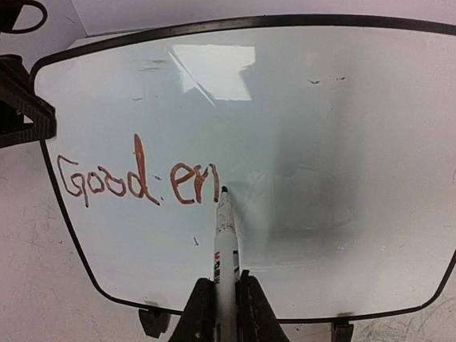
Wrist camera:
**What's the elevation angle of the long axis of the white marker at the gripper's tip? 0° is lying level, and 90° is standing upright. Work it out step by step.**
Ends: lower [227, 341]; upper [225, 186]
Axis, upper to lower (right, down, forward): (0.02, 0.45, -0.89)
Up: (-0.17, -0.56, -0.81)
Result: 28°

